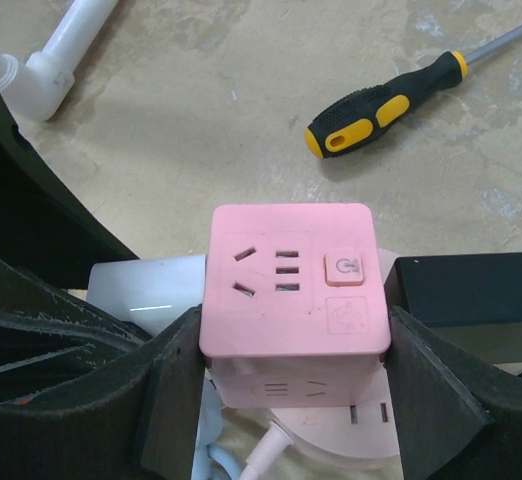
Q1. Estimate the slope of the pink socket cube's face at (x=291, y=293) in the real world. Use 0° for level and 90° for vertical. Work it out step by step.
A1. Normal (right, down, forward): (-0.08, -0.55, -0.83)
Up: (-0.36, -0.29, -0.89)
Result: 22°

